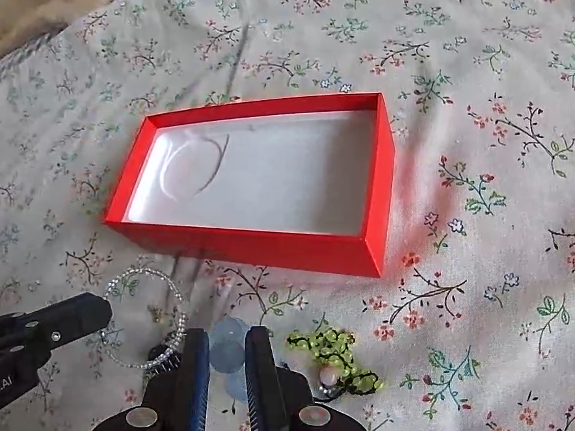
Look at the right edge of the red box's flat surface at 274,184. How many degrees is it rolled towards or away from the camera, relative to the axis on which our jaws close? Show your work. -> Normal (right, down, forward): (-0.39, -0.41, -0.82)
Line between the fingertips: (0.99, 0.01, 0.15)
Result: Towards by 31°
